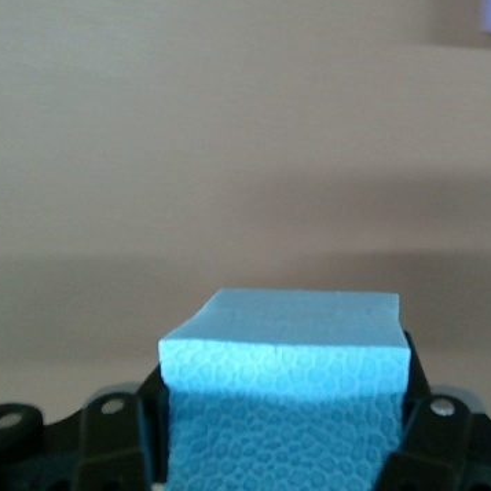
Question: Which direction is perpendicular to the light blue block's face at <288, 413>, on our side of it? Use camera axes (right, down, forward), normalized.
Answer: (-0.19, 0.02, -0.98)

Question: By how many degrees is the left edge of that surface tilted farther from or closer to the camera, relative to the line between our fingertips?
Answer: farther by 2°

